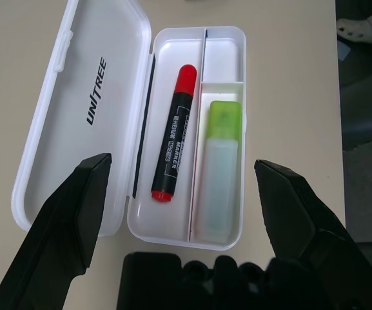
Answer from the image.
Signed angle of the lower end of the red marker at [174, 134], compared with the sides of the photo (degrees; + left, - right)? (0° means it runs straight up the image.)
11
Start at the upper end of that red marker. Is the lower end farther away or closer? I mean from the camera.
Closer
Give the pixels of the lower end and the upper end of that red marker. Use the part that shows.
[161, 201] and [188, 64]
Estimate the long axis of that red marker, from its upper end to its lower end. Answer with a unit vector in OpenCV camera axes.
(-0.17, 0.93, -0.32)
